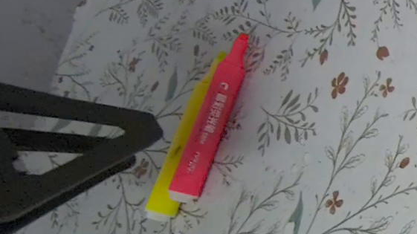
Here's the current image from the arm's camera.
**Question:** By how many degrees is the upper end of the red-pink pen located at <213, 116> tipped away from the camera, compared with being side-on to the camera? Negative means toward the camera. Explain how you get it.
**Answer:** Ends: upper <245, 34>; lower <181, 202>
Axis, lower to upper (right, down, forward): [0.32, -0.94, 0.12]
Result: 7

